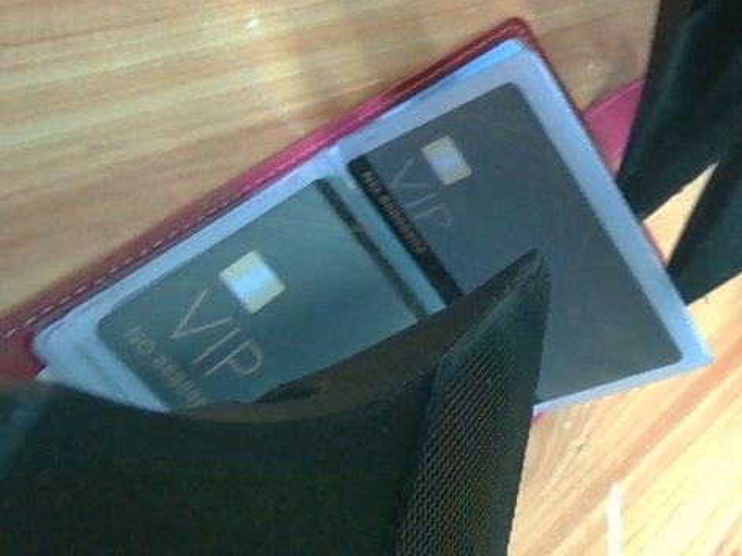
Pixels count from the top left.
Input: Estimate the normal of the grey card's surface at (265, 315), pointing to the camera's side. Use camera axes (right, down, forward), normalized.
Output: [0.43, -0.10, -0.90]
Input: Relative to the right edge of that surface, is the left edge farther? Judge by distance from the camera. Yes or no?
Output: no
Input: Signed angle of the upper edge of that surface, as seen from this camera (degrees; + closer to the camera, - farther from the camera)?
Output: -4
